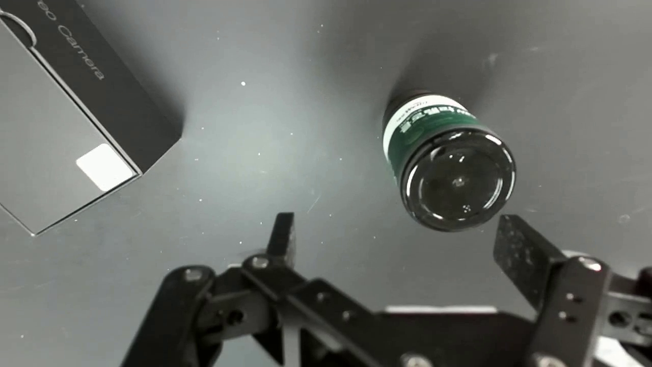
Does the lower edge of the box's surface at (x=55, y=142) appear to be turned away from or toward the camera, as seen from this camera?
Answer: away
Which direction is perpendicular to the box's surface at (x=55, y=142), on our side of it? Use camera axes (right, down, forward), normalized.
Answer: (0.01, 0.44, -0.90)
